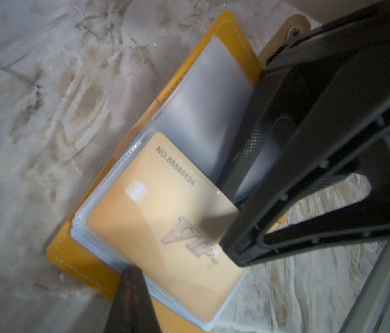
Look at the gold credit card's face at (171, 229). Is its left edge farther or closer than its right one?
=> closer
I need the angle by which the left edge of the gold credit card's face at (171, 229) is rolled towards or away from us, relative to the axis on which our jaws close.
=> 8 deg towards us
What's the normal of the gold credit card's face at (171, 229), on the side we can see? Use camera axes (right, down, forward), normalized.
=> [0.45, 0.02, -0.89]
